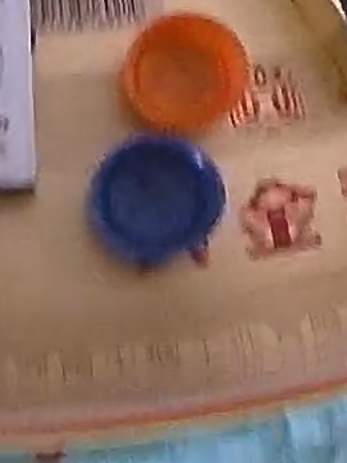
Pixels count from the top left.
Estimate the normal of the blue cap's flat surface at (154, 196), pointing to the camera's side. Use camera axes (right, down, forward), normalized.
x=0.18, y=0.18, z=-0.97
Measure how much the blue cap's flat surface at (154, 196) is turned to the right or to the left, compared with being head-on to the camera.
9° right
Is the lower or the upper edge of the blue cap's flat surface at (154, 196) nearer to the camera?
upper
